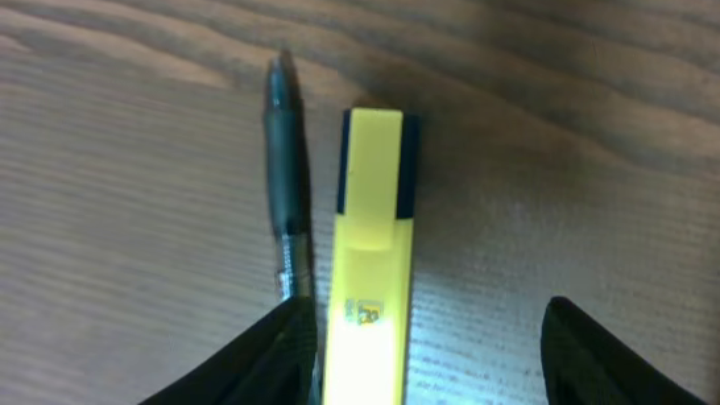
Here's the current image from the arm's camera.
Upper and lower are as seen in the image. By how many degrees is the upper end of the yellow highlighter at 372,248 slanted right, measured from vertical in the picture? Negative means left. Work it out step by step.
Ends: upper 380,109; lower 364,404
Result: 3

